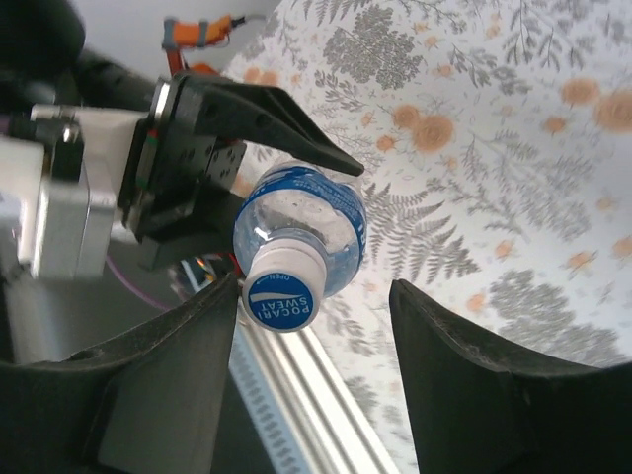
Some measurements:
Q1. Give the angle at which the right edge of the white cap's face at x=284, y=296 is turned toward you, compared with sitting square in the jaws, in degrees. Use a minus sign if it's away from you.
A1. 5

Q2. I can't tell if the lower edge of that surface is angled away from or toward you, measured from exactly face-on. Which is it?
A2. Away from me.

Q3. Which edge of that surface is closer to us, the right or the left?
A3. The right edge.

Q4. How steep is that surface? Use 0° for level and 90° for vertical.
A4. 41 deg.

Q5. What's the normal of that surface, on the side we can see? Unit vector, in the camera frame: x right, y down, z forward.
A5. x=-0.10, y=0.36, z=-0.93

